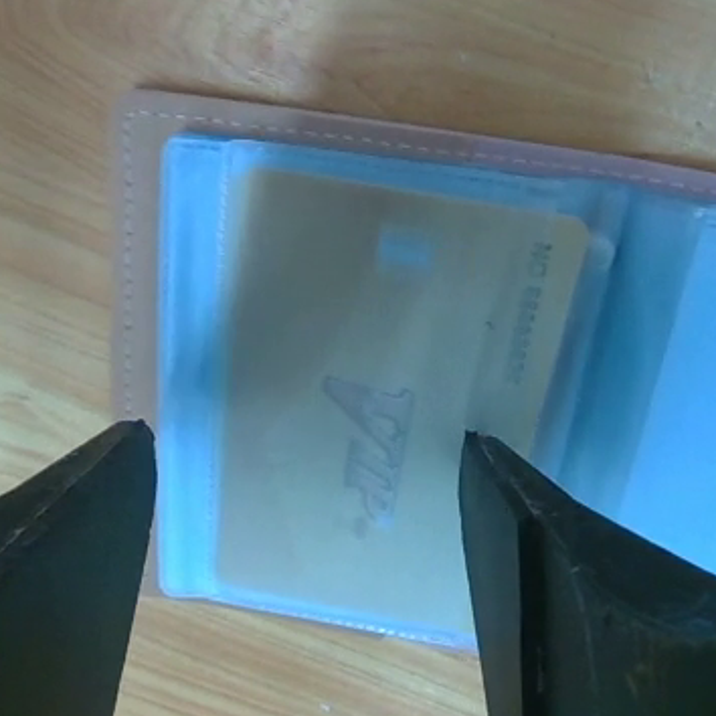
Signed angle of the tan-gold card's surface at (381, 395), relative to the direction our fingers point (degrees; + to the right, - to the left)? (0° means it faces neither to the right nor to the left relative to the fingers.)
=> -11
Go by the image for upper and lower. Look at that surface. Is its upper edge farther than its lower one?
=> no
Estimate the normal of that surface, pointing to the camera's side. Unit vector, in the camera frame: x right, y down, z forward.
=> (-0.17, 0.42, -0.89)
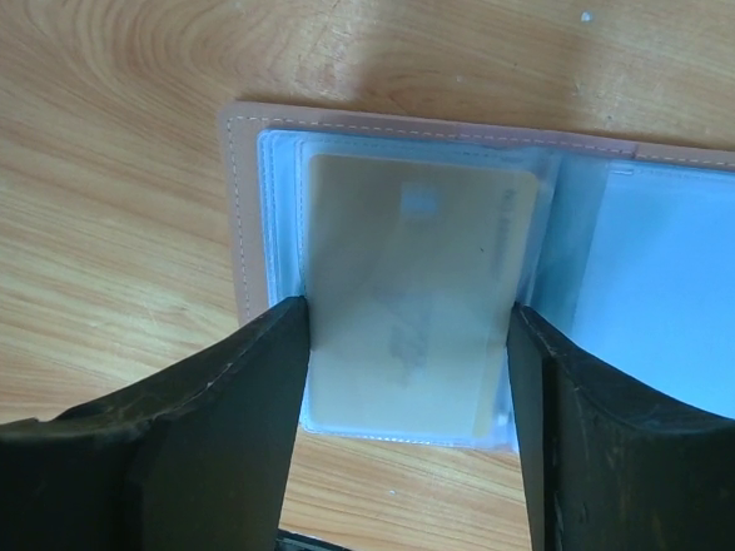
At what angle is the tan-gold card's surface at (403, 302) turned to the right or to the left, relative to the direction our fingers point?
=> left by 1 deg
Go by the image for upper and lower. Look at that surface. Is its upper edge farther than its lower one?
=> no
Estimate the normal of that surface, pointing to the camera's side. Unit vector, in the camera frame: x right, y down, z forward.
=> (-0.12, 0.50, -0.86)
